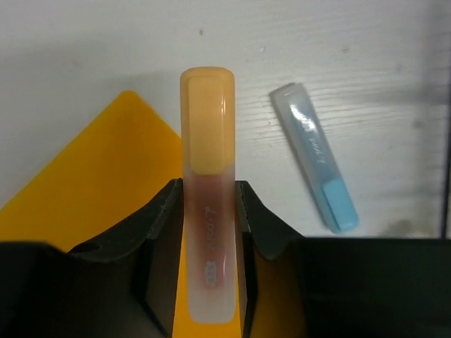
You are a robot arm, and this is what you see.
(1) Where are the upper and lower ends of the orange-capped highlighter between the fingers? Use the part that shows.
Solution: (207, 67) and (214, 323)
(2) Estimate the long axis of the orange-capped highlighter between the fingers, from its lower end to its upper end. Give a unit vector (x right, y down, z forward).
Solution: (-0.02, -0.98, -0.22)
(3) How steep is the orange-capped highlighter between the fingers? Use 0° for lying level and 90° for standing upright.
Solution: 1 deg
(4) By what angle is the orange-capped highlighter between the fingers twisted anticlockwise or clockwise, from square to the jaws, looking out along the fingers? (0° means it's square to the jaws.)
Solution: 1 deg anticlockwise
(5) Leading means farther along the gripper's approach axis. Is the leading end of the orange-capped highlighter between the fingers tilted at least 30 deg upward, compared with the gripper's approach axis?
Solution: Yes
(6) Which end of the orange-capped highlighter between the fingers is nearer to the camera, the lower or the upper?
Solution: The upper end
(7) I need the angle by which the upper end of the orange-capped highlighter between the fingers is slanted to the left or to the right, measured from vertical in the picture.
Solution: 2 deg to the left
